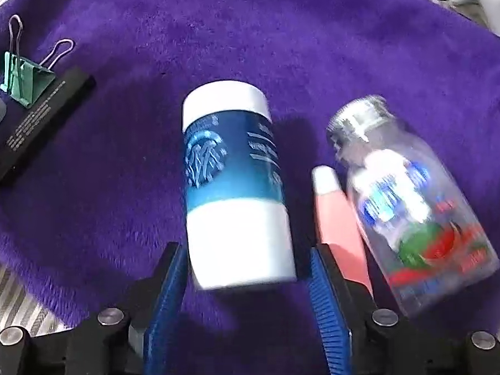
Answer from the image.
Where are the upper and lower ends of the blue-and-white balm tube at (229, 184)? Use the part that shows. (220, 81) and (241, 288)
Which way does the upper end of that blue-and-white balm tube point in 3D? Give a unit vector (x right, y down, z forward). x=-0.12, y=-0.93, z=0.35
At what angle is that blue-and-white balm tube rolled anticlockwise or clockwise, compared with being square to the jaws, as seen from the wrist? 8 deg anticlockwise
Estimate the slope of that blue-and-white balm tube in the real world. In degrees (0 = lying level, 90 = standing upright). 1 deg
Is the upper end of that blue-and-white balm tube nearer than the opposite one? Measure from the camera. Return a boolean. false
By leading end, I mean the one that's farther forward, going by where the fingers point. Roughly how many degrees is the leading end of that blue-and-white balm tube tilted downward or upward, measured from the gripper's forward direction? 51 deg up
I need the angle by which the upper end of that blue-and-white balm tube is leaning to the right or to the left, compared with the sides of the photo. 6 deg left
